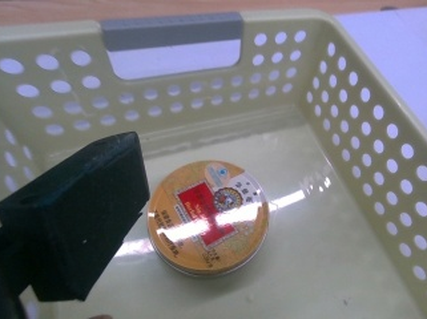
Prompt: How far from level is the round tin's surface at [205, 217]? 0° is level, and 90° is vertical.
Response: 1°

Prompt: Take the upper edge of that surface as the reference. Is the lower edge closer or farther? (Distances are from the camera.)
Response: Closer

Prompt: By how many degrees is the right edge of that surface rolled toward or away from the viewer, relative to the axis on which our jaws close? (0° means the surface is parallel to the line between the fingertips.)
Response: Away by 11°

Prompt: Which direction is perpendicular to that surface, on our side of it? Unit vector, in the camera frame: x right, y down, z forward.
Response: x=0.02, y=-0.54, z=-0.84

